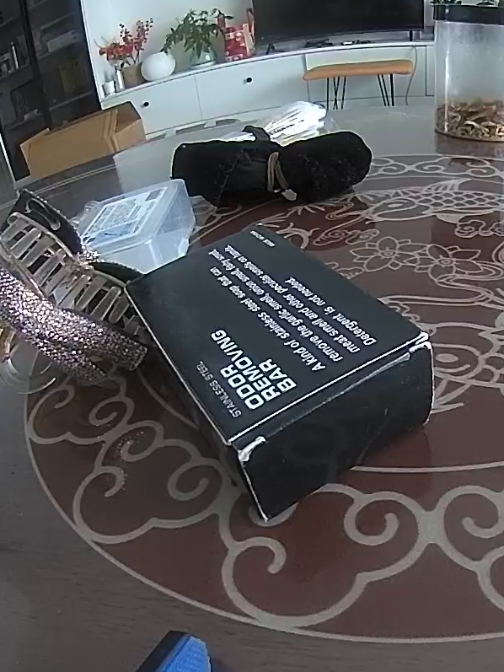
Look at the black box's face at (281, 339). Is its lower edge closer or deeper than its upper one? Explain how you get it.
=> Normal (right, down, forward): [-0.22, -0.79, -0.57]
Result: Closer
